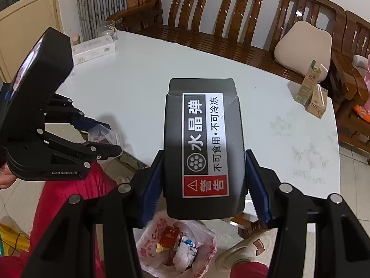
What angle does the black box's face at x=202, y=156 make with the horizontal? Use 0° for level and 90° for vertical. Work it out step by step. Normal (right, down, forward): (-0.03, -0.21, -0.98)
Up: (0.00, -0.58, -0.81)
Result: 23 degrees
